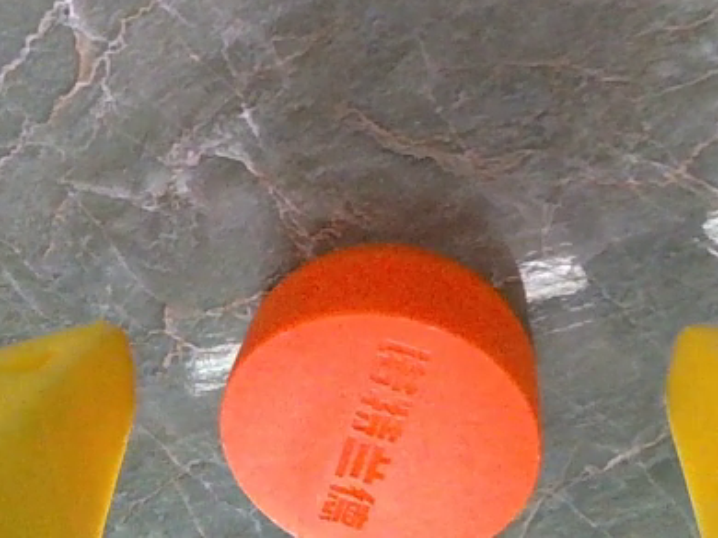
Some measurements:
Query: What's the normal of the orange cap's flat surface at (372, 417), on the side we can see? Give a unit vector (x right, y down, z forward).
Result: x=-0.16, y=0.52, z=-0.84
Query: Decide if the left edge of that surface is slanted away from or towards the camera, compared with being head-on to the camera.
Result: away
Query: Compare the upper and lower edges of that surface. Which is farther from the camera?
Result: the lower edge
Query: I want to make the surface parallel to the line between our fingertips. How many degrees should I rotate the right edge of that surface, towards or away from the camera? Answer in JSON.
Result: {"turn": "away", "degrees": 7}
